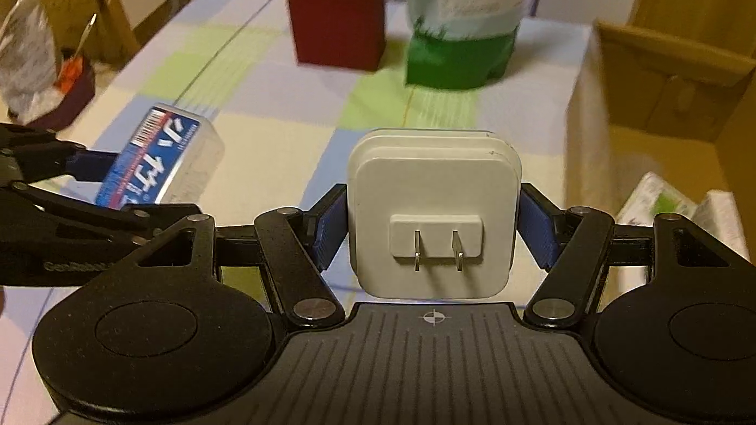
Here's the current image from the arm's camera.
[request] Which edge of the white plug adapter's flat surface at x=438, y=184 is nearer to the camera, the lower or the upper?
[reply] Upper.
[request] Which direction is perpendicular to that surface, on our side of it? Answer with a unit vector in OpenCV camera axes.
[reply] (-0.09, 0.38, -0.92)
